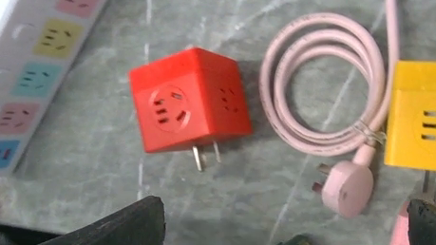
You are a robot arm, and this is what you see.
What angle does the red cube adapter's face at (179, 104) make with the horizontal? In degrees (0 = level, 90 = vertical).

1°

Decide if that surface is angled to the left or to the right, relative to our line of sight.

left

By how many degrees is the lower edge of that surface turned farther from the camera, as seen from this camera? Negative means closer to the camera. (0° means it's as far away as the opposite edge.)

-4

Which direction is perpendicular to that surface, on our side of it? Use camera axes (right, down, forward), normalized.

[-0.50, -0.03, -0.87]

